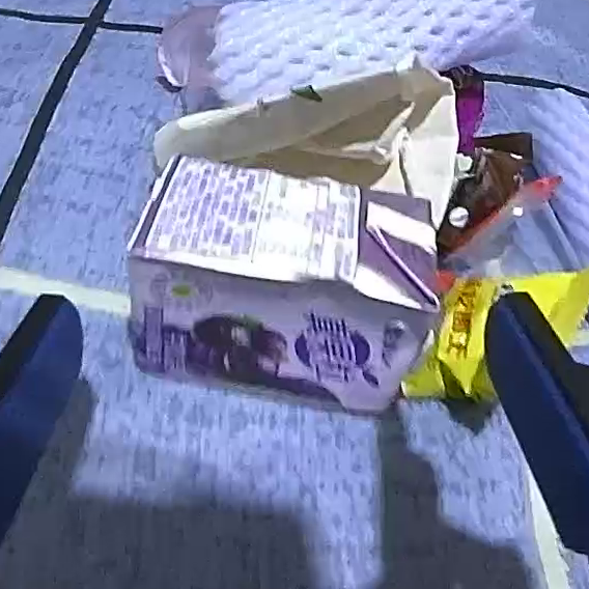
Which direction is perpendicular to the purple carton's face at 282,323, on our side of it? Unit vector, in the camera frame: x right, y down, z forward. (-0.06, 0.73, -0.68)
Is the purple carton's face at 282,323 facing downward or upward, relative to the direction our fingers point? downward
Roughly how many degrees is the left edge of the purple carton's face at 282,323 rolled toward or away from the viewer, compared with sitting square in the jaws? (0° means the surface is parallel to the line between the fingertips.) 5° away from the viewer
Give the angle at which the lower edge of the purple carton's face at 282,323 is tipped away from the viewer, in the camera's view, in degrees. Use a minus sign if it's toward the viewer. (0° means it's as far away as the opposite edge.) 49
